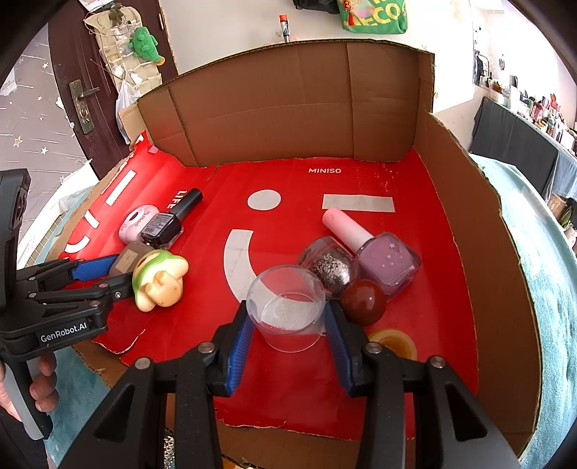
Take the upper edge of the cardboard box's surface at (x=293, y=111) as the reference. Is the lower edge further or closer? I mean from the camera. further
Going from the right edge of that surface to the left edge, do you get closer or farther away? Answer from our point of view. farther away
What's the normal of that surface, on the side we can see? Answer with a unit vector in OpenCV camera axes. [-0.23, 0.73, -0.65]
